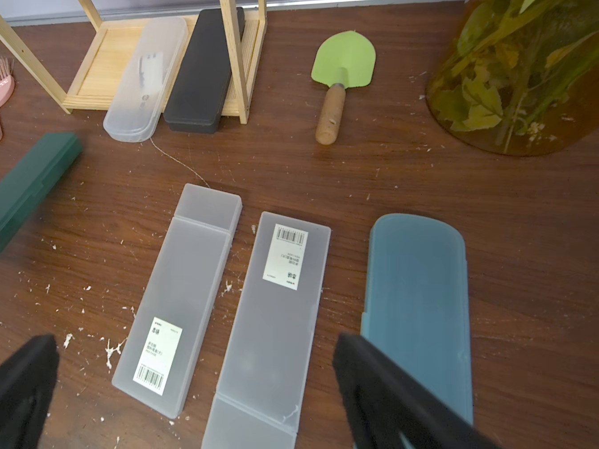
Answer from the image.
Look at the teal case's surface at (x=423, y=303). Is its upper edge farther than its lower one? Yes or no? Yes
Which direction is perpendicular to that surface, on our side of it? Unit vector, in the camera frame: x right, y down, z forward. [0.05, -0.36, -0.93]
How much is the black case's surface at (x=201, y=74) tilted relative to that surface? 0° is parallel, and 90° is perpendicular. 3°
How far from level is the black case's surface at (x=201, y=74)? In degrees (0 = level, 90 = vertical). 2°
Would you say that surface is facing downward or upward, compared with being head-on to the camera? Up
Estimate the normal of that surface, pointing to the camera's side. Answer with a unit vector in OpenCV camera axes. [0.10, -0.35, -0.93]
